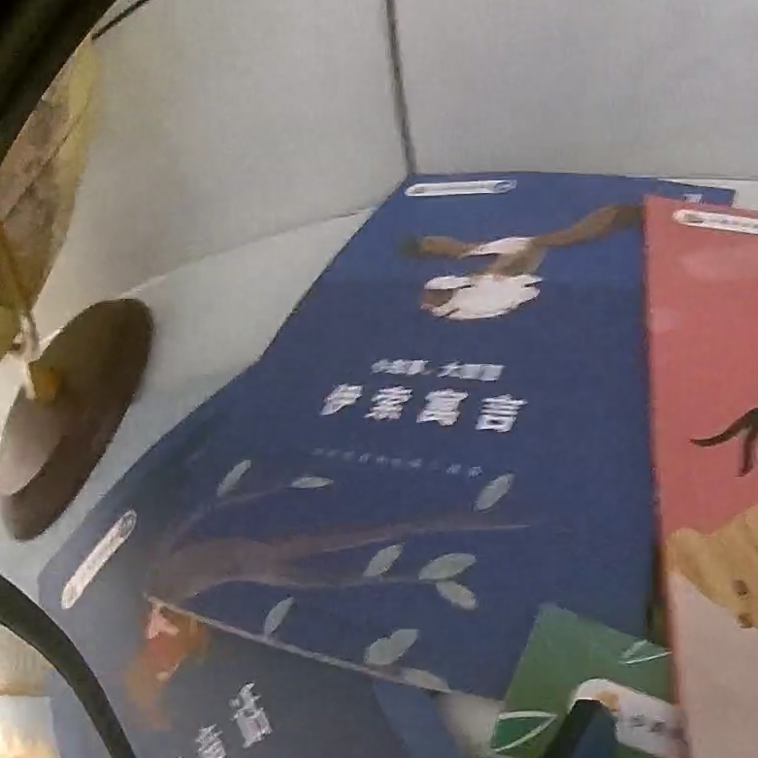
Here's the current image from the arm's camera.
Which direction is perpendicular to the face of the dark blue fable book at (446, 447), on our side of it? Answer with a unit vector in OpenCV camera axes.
[-0.37, -0.67, -0.65]
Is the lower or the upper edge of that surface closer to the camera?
Lower
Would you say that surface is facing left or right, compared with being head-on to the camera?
Left
